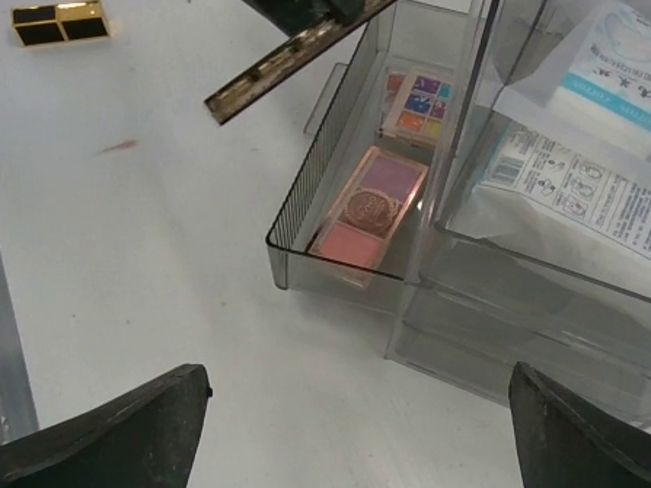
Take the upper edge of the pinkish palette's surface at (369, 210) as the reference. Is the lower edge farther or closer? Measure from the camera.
Closer
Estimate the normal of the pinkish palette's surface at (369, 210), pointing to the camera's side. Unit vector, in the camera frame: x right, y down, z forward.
x=-0.04, y=-0.56, z=-0.83
